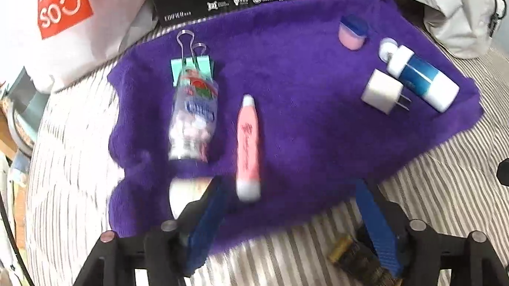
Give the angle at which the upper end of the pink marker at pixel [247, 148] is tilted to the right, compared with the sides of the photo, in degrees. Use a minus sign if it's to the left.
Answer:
0
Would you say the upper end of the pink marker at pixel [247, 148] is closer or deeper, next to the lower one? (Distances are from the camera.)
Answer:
Deeper.
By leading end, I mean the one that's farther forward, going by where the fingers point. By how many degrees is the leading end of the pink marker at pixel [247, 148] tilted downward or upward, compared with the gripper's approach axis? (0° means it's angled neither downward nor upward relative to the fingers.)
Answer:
Up by 42 degrees.
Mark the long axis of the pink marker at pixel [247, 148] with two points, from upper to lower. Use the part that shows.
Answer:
[248, 95] and [249, 201]
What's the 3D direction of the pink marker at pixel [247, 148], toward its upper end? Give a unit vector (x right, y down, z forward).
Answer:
[-0.01, -0.89, 0.46]
